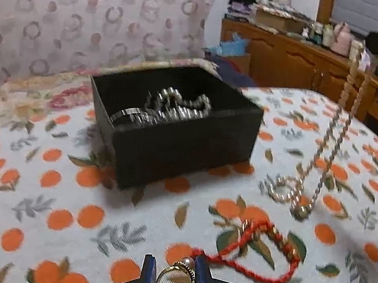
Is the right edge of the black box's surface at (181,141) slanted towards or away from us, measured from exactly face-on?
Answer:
away from us
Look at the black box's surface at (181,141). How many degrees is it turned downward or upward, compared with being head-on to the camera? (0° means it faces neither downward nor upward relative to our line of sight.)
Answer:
37 degrees downward
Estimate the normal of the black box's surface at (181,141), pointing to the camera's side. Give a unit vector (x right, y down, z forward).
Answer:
[0.42, 0.55, -0.72]
